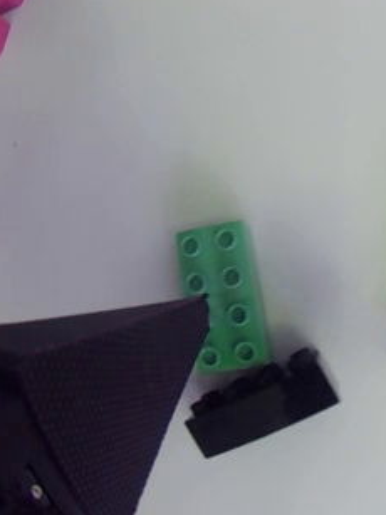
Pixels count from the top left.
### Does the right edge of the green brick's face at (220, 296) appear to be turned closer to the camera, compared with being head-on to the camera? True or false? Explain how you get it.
Normal (right, down, forward): [-0.30, -0.09, -0.95]
Result: True

